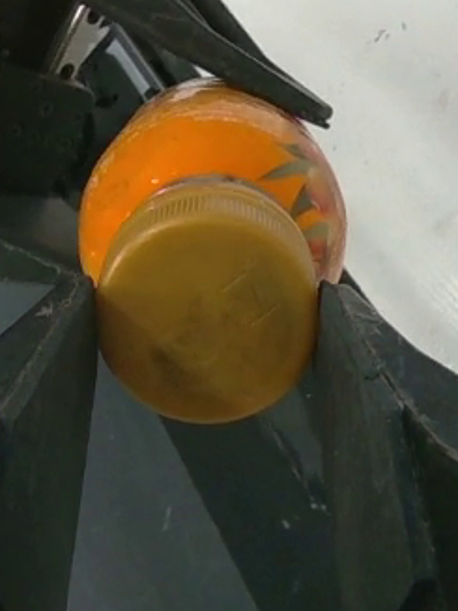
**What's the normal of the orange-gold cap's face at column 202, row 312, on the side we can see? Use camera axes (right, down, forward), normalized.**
x=0.03, y=0.38, z=-0.93

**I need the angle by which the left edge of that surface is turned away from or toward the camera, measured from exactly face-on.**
0 deg

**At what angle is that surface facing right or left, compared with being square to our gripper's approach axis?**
1 deg right

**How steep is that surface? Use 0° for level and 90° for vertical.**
49 deg

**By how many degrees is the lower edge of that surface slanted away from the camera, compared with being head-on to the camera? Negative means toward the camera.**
23

